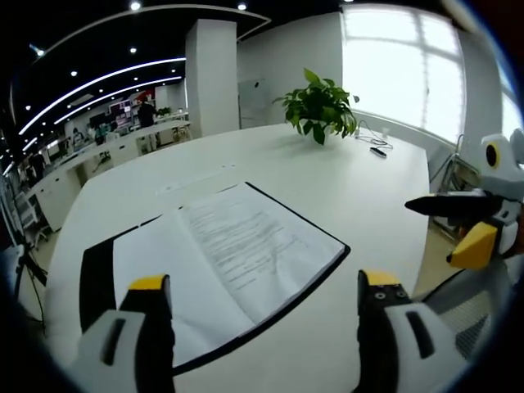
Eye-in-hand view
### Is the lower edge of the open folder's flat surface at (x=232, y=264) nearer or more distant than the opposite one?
Nearer.

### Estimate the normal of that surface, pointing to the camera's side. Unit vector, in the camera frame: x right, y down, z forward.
(-0.06, -0.83, -0.55)

